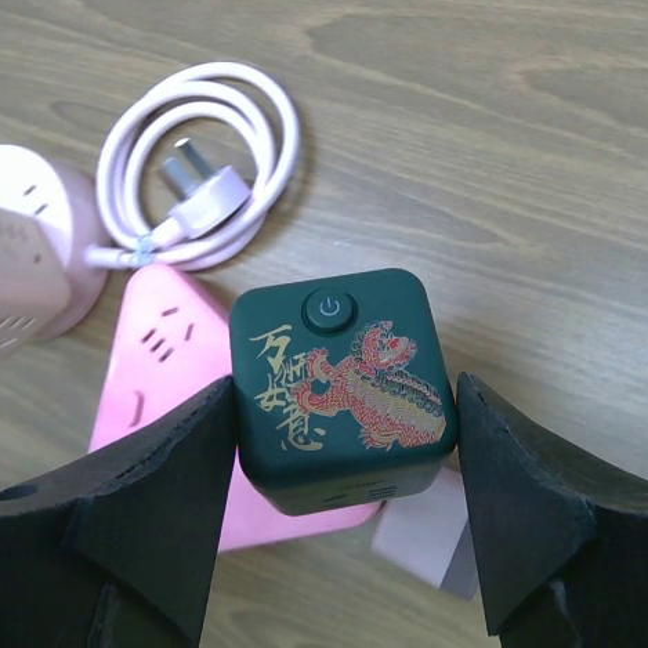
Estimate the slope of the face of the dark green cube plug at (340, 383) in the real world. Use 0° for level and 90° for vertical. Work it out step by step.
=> Normal (right, down, forward): [-0.04, -0.44, -0.90]
Up: [-0.34, -0.05, -0.94]
Result: 29°
